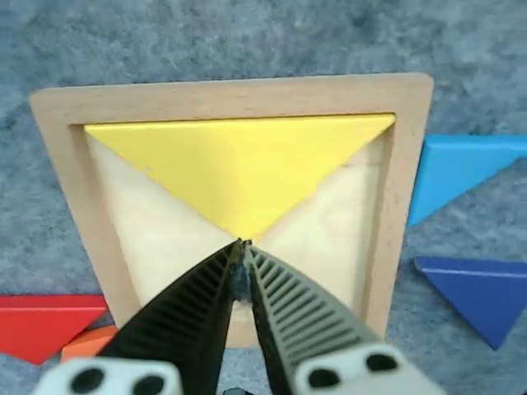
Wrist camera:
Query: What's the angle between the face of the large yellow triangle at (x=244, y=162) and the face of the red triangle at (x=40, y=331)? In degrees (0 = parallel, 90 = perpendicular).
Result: 3°
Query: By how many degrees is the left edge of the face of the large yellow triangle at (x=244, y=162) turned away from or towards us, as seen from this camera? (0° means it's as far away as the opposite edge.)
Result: 6° away from us
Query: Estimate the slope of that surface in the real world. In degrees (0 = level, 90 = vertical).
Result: 0°
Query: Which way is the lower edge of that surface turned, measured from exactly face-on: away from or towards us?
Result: away from us
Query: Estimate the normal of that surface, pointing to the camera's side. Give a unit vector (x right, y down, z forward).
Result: [-0.05, 0.53, -0.85]
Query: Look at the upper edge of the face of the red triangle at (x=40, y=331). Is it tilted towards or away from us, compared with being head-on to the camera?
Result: towards us
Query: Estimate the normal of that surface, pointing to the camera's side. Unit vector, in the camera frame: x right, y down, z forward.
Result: [-0.01, 0.56, -0.83]
